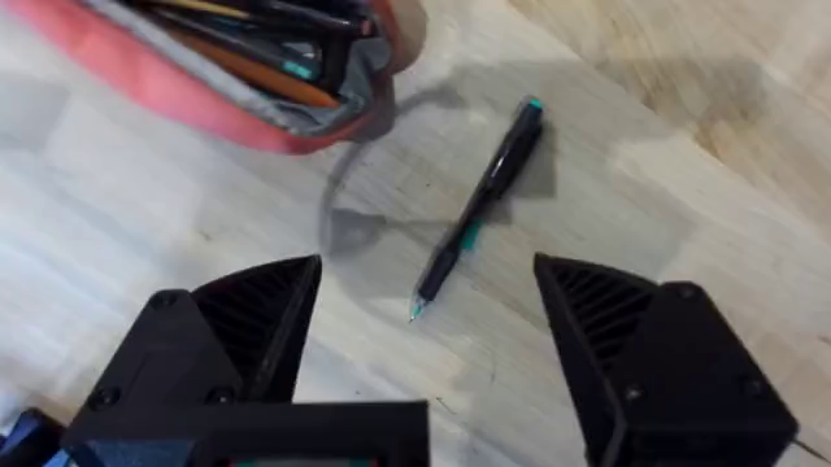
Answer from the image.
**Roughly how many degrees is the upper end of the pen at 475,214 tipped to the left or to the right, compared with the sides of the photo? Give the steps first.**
Ends: upper 546,104; lower 407,318
Result: 33 degrees right.

